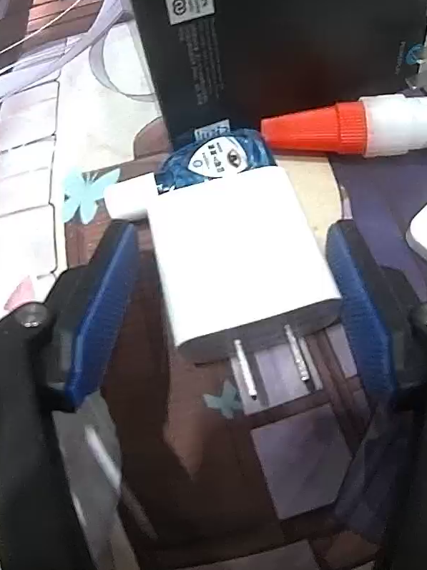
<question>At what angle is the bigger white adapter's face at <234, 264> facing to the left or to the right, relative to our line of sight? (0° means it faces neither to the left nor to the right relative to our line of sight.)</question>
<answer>Left by 11°</answer>
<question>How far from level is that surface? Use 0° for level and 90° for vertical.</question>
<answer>6°</answer>
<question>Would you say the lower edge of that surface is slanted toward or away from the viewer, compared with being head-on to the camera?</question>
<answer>Toward</answer>
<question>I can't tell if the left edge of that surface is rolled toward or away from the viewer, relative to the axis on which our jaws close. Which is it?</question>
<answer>Away</answer>
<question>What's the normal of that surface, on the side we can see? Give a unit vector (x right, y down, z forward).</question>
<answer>x=-0.20, y=-0.46, z=-0.86</answer>
